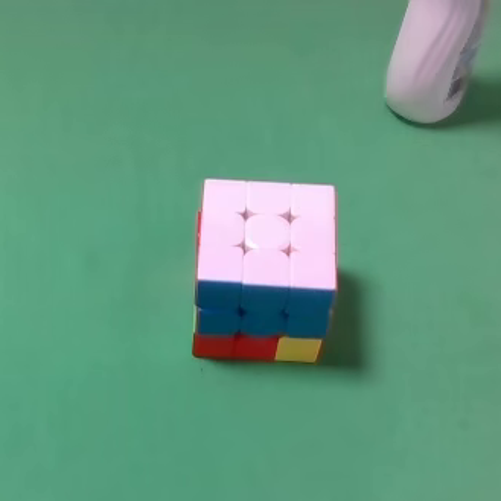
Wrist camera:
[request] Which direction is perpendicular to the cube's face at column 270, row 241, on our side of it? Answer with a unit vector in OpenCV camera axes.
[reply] (0.09, -0.63, -0.77)
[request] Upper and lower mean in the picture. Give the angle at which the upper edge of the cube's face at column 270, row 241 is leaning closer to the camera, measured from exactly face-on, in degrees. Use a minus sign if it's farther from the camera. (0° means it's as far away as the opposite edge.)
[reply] -40
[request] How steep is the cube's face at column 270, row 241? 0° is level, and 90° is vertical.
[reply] 0°
